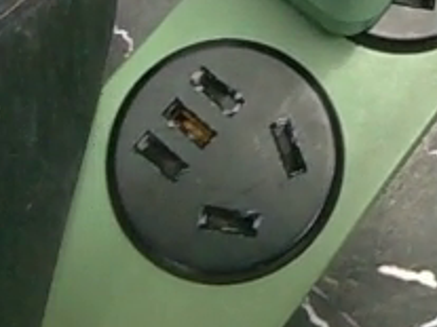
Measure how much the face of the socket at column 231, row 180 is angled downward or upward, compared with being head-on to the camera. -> 3 degrees upward
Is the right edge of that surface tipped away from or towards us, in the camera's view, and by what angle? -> 1 degree towards us
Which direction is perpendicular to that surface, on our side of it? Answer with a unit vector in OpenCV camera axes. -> [-0.04, -0.07, -1.00]
